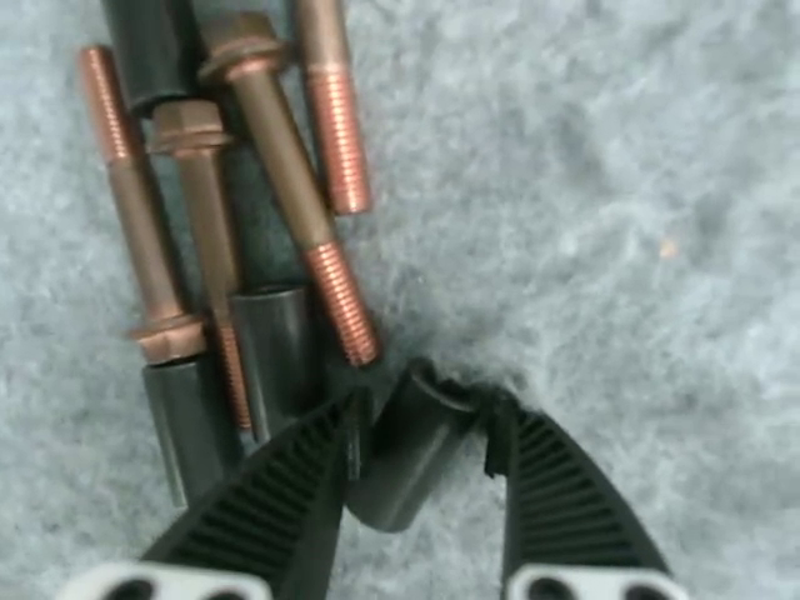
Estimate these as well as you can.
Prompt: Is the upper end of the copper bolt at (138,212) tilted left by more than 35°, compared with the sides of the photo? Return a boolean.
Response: False

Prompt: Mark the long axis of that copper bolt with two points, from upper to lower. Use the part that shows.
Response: (95,45) and (178,359)

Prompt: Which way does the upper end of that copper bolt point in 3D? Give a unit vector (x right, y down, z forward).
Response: (-0.25, -0.97, -0.02)

